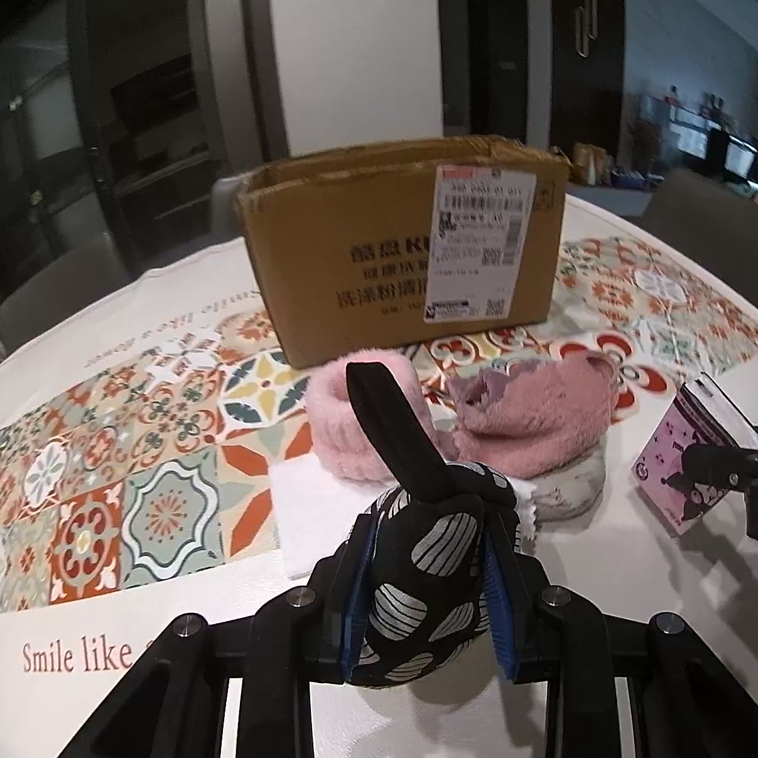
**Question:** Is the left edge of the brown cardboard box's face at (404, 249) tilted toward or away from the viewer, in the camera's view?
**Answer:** Toward the viewer.

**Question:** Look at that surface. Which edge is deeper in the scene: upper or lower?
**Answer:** The lower edge.

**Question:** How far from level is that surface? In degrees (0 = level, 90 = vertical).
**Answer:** 90°.

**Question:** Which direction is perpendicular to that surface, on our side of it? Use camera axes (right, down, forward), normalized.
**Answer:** x=0.15, y=0.65, z=-0.74

